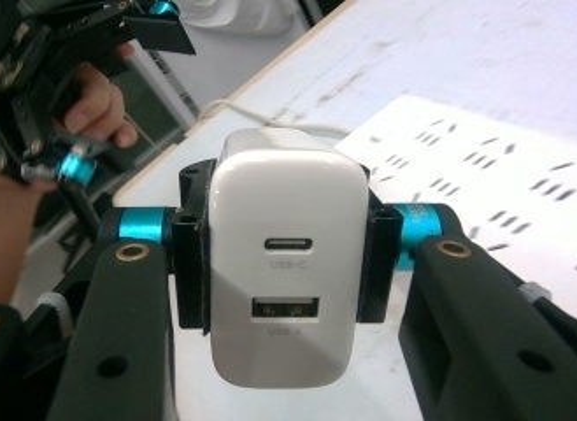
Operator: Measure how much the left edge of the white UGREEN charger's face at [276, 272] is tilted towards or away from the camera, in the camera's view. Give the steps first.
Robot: Normal (right, down, forward): x=0.10, y=0.26, z=-0.96
Result: Towards by 4 degrees.
